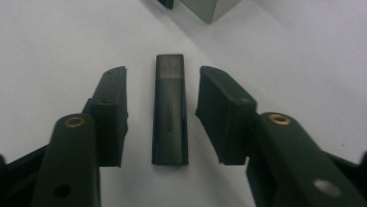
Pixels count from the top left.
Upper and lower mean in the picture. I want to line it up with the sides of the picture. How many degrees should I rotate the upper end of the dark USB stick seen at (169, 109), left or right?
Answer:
0 degrees
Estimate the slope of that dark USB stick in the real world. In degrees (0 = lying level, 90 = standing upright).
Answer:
1 degree
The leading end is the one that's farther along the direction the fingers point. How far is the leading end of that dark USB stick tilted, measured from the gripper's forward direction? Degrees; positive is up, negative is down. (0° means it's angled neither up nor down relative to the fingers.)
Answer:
53
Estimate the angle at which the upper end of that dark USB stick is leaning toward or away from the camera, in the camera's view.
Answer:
away by 15 degrees
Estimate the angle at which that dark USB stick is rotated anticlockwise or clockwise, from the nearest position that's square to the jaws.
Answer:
clockwise by 2 degrees
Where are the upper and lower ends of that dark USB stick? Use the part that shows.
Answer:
(169, 55) and (169, 165)
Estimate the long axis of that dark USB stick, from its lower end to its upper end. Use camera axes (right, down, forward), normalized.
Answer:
(-0.02, -0.96, 0.26)
